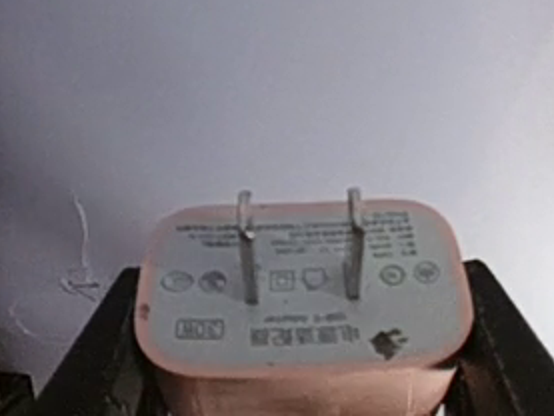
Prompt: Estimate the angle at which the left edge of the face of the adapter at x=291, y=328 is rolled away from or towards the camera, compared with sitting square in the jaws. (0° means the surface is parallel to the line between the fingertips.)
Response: Towards the camera by 1 deg

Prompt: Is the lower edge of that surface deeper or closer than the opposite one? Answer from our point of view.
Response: Closer

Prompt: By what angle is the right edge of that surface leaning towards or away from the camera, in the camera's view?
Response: Towards the camera by 1 deg

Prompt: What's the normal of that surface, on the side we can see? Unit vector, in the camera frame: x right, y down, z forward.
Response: (-0.03, -0.47, -0.88)

